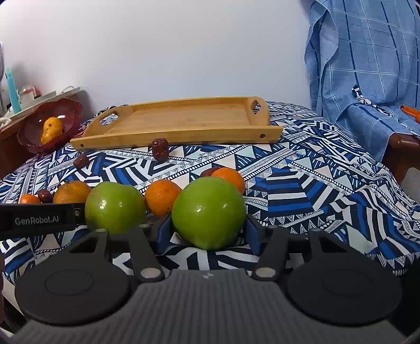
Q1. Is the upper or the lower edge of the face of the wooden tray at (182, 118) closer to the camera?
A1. the lower edge

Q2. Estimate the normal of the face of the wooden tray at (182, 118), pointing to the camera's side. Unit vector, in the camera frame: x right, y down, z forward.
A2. x=-0.06, y=-0.85, z=-0.52

